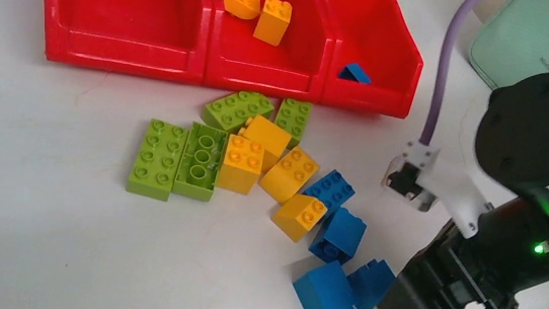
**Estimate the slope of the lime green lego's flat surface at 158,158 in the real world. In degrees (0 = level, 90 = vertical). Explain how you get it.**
Normal (right, down, forward): (0.40, -0.53, -0.75)
Up: (0.36, -0.52, -0.77)
Result: 3°

